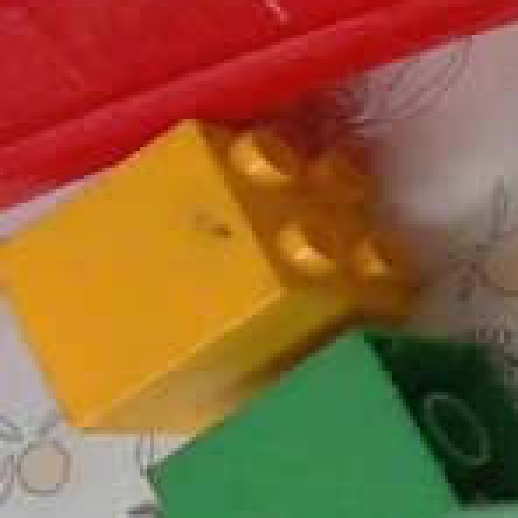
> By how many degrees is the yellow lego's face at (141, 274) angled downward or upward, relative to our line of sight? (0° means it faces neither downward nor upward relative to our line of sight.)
Up by 8°
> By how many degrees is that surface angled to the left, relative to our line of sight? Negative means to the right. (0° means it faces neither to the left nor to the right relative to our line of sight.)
41
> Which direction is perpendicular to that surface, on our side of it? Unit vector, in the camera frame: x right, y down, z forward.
x=-0.61, y=-0.12, z=-0.78
